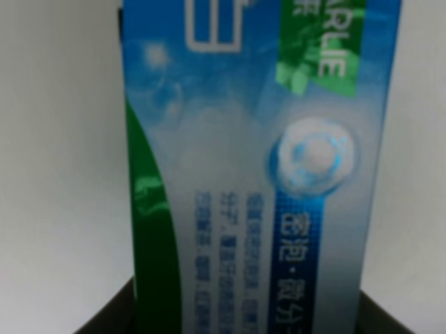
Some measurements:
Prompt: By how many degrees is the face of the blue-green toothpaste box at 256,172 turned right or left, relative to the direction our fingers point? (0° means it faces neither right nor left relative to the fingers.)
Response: Left by 1 degree

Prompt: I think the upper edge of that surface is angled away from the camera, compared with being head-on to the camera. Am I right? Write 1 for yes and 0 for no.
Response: 0

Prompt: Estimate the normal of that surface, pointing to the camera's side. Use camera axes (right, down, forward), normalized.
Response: [-0.03, 0.28, -0.96]

